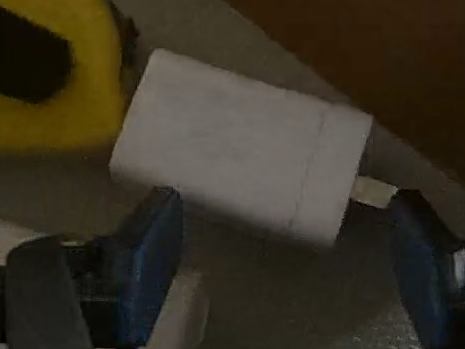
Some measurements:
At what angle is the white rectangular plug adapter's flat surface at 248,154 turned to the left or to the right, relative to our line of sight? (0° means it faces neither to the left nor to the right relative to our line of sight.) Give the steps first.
Normal (right, down, forward): x=-0.09, y=-0.22, z=-0.97
Result: 4° to the left

